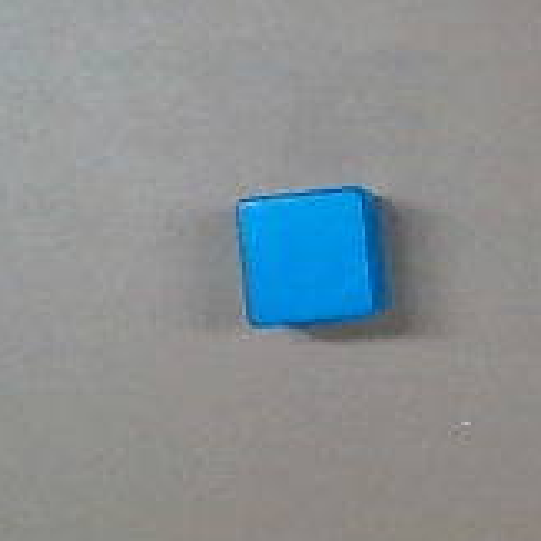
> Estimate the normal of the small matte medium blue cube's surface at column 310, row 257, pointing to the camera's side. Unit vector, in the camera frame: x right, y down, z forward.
[-0.19, 0.03, -0.98]
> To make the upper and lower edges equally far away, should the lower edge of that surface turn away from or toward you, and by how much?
Turn it 1 degree toward me.
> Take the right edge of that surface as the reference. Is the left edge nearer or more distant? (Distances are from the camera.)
More distant.
